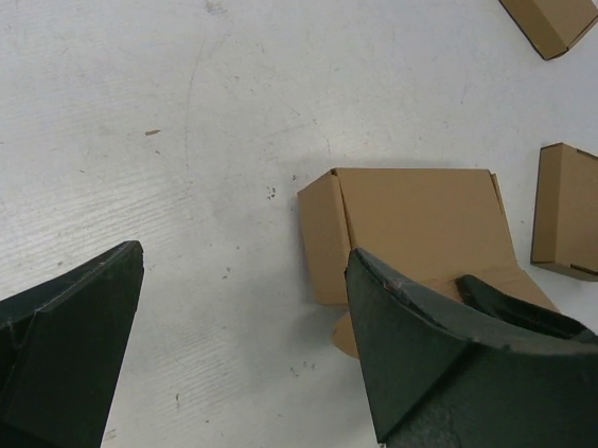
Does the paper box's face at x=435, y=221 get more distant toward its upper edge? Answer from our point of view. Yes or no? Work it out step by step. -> Normal (right, down, forward): [0.48, -0.29, -0.83]
Result: yes
